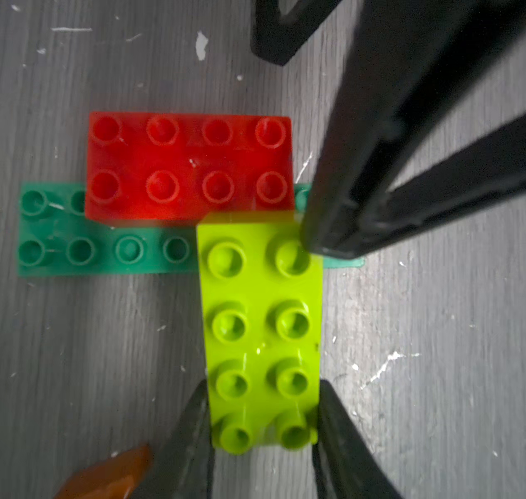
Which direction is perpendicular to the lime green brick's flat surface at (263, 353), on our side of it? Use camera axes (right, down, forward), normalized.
x=0.03, y=0.14, z=-0.99
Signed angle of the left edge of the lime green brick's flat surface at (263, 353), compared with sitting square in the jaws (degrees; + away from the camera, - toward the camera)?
-1
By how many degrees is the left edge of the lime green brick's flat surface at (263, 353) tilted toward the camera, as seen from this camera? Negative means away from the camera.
2
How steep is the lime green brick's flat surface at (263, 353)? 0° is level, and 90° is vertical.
12 deg
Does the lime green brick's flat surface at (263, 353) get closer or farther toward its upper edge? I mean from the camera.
closer
